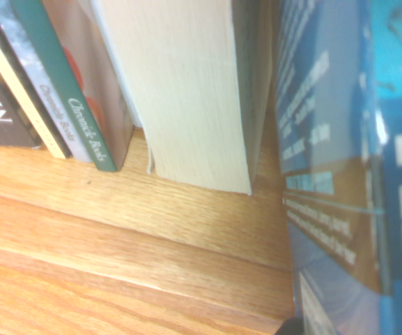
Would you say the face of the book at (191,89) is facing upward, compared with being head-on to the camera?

no

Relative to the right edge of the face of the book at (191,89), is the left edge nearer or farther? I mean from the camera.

farther

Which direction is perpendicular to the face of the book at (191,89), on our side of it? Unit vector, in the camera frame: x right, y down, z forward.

[-0.15, 0.81, -0.57]

